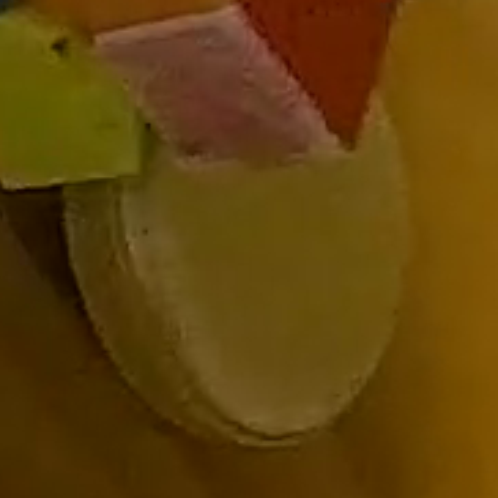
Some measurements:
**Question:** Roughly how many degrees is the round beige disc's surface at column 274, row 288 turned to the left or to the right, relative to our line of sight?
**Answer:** to the right by 48 degrees

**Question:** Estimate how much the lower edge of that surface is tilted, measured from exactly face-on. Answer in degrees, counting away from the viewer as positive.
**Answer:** 4

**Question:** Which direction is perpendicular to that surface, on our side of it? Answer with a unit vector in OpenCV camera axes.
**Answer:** x=0.74, y=0.03, z=-0.68

